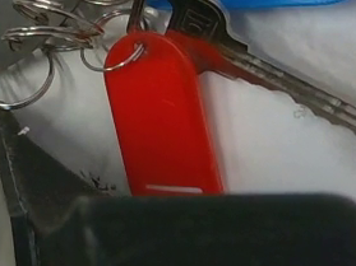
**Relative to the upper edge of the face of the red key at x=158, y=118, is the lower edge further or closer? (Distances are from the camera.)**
further

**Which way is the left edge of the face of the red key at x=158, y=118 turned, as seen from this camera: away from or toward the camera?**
away from the camera

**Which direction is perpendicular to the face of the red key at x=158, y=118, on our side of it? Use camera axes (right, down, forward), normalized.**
(-0.34, 0.30, -0.89)

